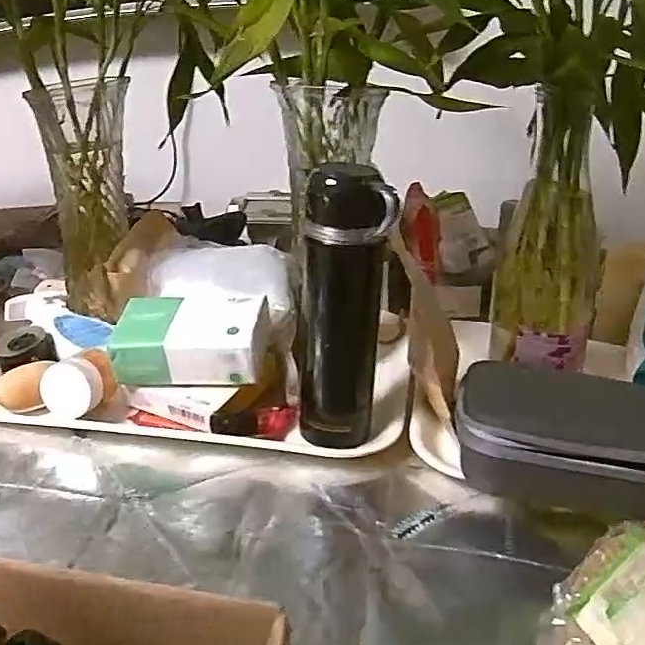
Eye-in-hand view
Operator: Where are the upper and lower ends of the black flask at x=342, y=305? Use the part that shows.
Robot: x=354, y=164 and x=327, y=447
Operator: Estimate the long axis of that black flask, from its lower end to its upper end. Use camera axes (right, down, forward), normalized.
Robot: x=0.08, y=-0.90, z=-0.44
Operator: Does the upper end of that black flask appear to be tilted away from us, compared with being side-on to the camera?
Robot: nope
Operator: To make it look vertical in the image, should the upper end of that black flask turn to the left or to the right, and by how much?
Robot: turn it to the left by 5°
